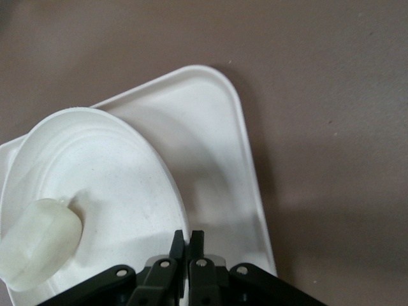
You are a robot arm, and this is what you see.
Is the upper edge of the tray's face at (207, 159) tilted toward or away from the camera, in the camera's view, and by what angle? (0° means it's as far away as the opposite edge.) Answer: 4° toward the camera
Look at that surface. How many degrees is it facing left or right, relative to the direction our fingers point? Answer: 27° left
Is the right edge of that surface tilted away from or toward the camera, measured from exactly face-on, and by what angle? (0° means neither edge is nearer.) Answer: 26° toward the camera
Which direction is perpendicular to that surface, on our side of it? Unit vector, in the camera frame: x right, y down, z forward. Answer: (-0.44, 0.03, -0.90)
